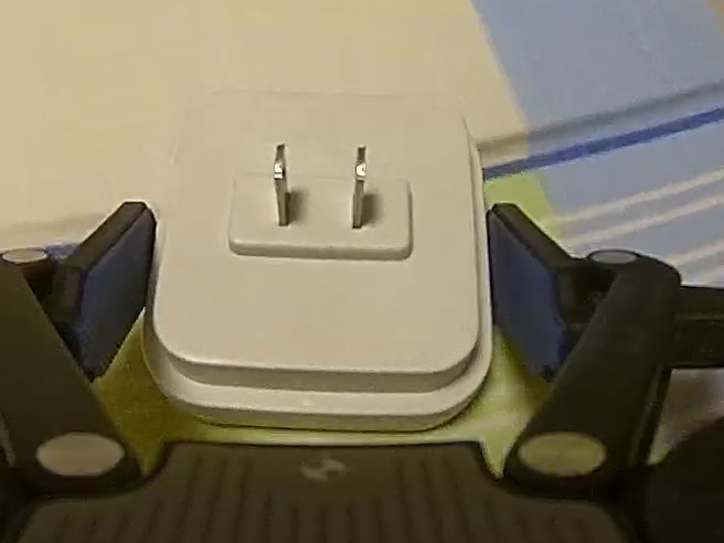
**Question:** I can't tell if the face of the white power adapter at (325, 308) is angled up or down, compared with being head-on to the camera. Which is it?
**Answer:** Up.

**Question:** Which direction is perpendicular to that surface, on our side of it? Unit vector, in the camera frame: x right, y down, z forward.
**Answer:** x=0.02, y=-0.45, z=-0.89

